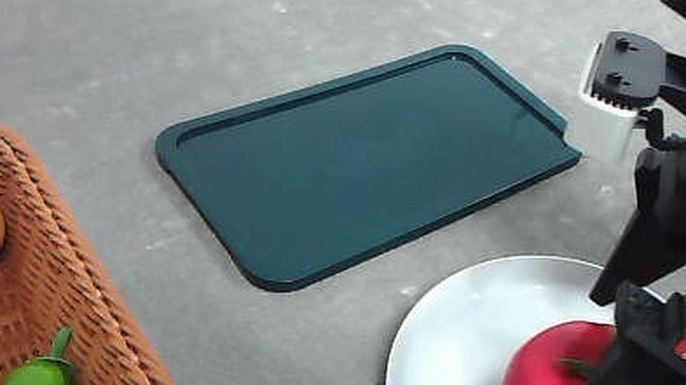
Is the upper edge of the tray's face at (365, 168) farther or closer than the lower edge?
Farther

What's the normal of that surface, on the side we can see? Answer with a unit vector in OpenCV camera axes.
[0.03, -0.74, -0.67]

